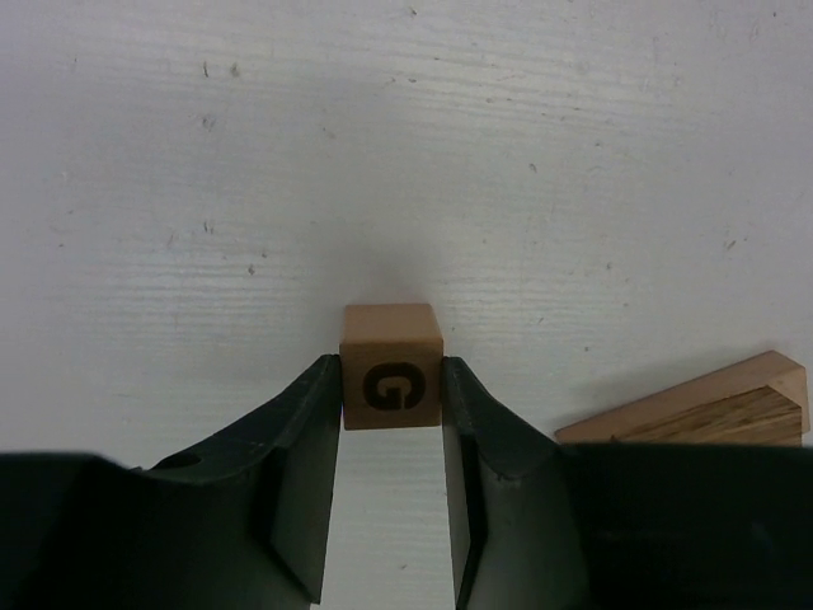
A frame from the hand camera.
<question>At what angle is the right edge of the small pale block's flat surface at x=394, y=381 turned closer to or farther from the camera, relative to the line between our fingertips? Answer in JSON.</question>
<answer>{"direction": "farther", "degrees": 6}</answer>
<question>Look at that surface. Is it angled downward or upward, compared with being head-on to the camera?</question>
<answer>down</answer>
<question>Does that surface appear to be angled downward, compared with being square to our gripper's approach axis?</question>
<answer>no</answer>
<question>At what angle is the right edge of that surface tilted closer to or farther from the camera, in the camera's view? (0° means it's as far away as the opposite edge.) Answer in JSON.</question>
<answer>{"direction": "farther", "degrees": 5}</answer>
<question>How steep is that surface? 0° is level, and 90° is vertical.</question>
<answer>3°</answer>
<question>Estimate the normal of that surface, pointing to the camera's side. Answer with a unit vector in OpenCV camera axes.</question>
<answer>(0.10, 0.29, -0.95)</answer>
